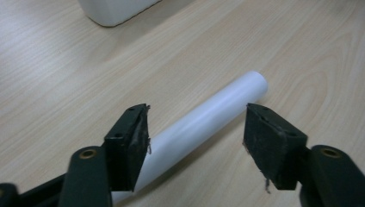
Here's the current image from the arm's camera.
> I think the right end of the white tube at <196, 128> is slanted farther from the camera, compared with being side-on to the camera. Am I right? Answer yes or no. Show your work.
Ends: right <261, 75>; left <129, 181>
Axis, left to right (right, down, forward): (0.77, -0.56, 0.29)
Result: Yes
